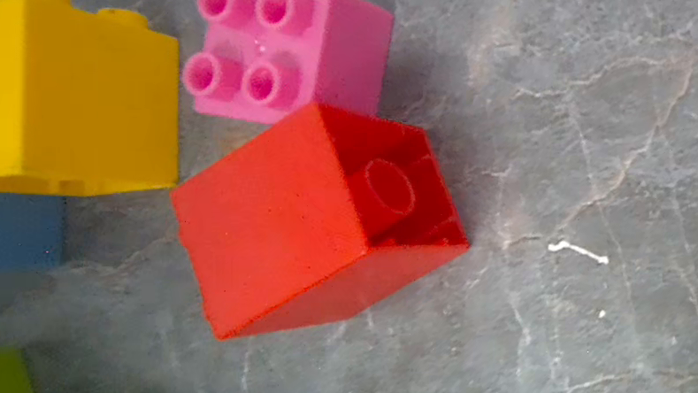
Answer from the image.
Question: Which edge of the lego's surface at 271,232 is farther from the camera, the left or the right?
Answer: left

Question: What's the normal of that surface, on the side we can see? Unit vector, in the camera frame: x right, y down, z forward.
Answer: [-0.69, -0.05, -0.72]

